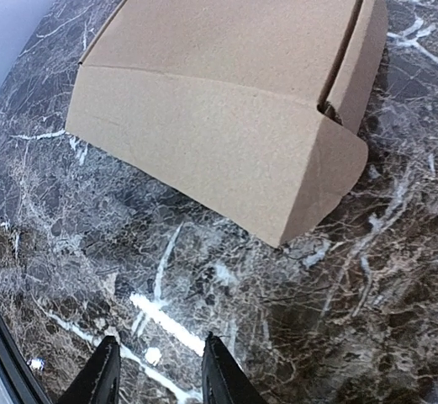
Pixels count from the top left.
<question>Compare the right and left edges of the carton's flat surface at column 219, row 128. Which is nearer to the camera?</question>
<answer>Right.</answer>
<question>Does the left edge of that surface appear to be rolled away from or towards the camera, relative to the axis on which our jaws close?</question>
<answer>Away.</answer>
